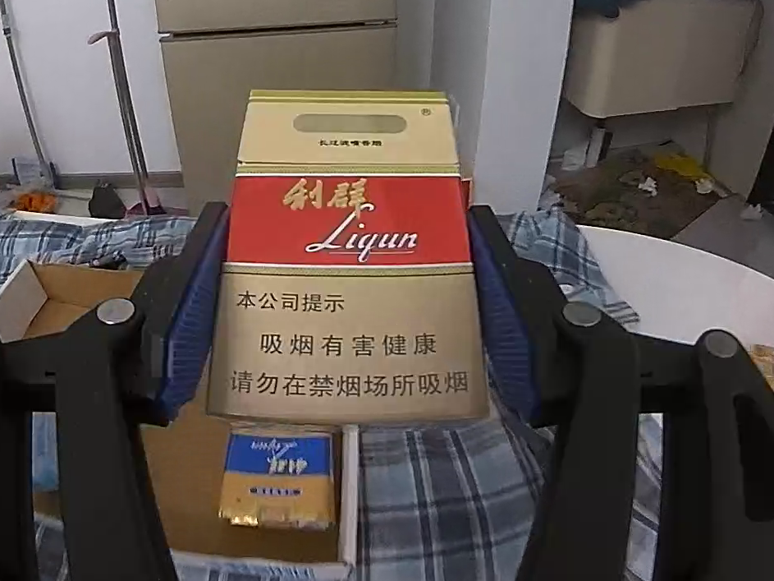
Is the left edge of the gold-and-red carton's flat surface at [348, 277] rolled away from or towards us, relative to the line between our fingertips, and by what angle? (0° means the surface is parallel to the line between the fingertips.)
1 degree away.

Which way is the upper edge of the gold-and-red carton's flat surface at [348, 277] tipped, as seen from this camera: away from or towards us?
Away.

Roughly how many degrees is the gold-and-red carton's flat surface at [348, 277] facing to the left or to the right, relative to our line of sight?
0 degrees.

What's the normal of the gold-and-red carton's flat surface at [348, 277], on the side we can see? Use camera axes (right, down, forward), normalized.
x=0.06, y=-0.33, z=-0.94

